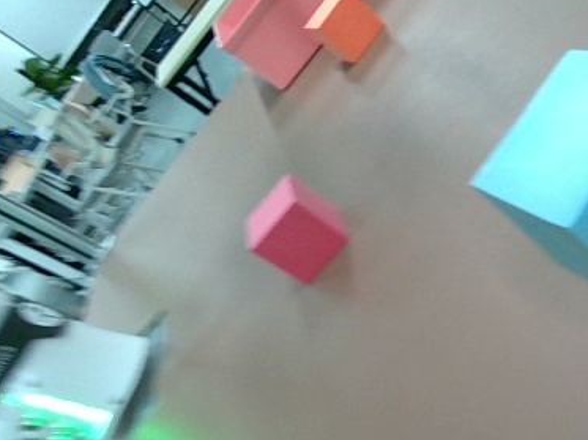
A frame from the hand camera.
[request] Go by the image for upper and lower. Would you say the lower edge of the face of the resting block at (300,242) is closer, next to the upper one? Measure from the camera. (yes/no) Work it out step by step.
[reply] Normal (right, down, forward): [0.12, 0.43, -0.90]
Result: no
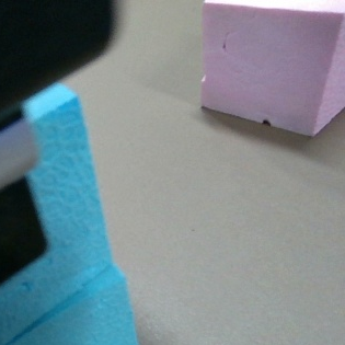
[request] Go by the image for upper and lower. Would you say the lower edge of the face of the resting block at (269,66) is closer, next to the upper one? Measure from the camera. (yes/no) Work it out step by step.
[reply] Normal (right, down, forward): [-0.57, 0.58, -0.58]
Result: no
